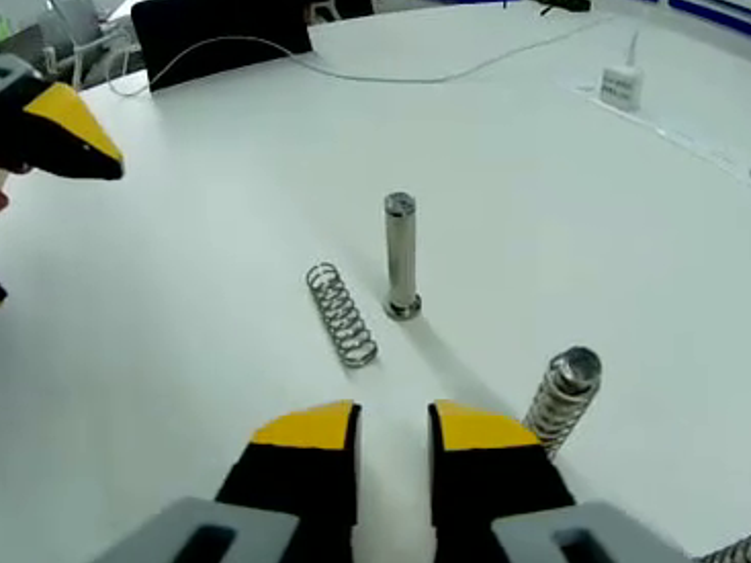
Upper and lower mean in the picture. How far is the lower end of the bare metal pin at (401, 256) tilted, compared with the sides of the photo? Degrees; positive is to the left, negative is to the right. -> -2
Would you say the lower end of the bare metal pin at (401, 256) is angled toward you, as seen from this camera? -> no
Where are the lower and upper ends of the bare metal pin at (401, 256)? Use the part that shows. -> (404, 320) and (398, 193)
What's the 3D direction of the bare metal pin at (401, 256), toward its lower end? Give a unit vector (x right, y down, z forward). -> (0.07, 0.69, 0.72)
